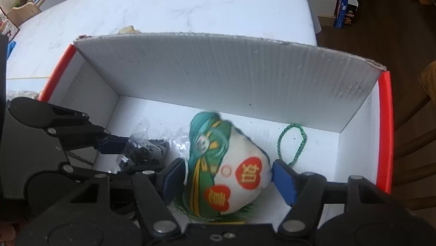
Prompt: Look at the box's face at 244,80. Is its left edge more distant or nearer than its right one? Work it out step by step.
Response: Normal (right, down, forward): (-0.29, 0.88, -0.37)
Result: More distant.

